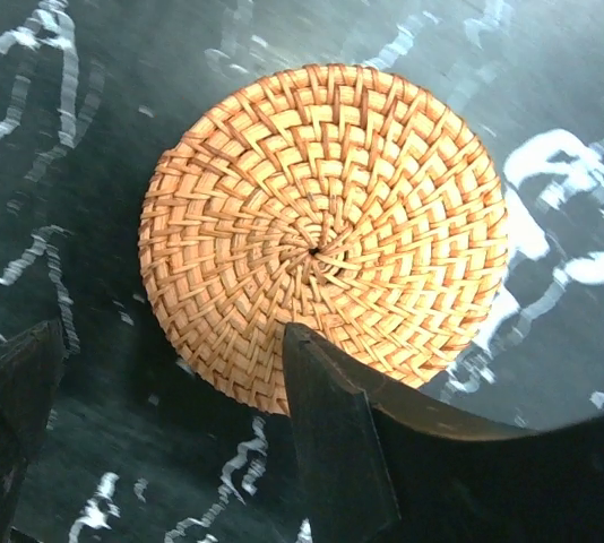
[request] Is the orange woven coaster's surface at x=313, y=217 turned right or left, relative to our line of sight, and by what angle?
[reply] right by 7°
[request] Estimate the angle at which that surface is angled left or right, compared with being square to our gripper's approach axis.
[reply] left by 9°
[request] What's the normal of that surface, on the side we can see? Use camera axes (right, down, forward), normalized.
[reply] [0.10, 0.22, -0.97]
